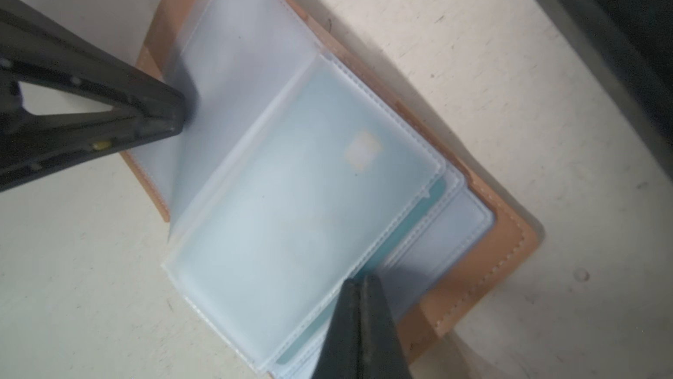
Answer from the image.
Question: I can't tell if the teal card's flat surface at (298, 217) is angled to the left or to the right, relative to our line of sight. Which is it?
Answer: to the left

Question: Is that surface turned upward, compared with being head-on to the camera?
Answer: no

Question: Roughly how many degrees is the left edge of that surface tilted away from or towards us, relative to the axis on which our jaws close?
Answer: away from us by 15°

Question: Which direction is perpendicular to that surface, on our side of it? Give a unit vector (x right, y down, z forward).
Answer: [-0.27, 0.20, -0.94]

